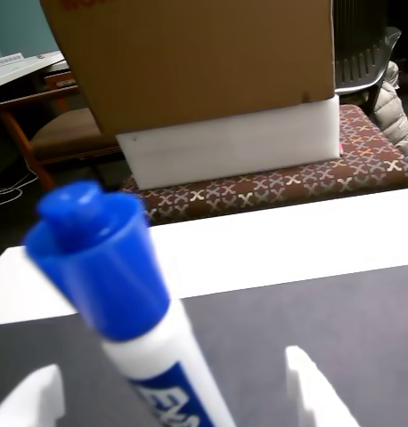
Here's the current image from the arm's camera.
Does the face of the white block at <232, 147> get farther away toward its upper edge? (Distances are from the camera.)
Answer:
no
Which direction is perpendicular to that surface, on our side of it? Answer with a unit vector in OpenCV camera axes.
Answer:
[-0.12, 0.59, -0.80]
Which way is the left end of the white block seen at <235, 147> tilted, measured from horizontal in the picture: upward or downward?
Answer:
down
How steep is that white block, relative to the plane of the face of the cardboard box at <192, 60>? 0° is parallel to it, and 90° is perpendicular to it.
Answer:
1°
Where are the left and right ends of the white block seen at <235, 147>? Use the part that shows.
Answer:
<124, 166> and <341, 128>
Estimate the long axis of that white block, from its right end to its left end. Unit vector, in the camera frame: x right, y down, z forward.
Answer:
[-0.95, 0.16, 0.26]
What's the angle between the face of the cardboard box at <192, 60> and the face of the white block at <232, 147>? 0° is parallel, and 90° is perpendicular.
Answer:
1°
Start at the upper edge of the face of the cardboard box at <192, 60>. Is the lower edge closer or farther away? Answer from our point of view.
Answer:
farther away
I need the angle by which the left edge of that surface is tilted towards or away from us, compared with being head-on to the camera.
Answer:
10° away
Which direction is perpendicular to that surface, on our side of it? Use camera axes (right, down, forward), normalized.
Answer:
[-0.13, 0.58, -0.81]
